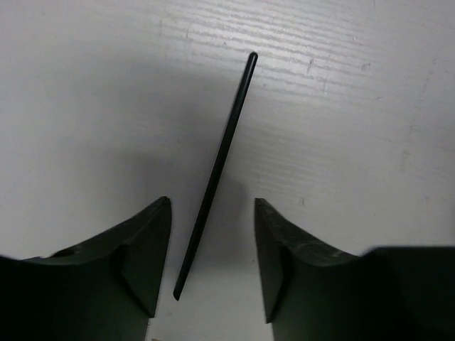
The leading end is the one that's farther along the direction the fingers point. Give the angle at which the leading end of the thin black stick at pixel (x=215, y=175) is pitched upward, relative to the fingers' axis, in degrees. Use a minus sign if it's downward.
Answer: 58
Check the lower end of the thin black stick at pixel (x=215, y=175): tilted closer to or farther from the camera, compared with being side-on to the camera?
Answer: farther from the camera
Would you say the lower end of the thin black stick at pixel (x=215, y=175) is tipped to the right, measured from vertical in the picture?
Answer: no
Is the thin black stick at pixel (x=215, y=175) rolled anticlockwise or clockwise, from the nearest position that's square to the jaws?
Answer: clockwise
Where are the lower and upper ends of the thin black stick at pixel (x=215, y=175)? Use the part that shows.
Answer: (x=176, y=299) and (x=254, y=52)
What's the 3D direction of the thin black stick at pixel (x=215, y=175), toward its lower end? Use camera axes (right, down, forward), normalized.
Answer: [-0.30, 0.91, 0.30]
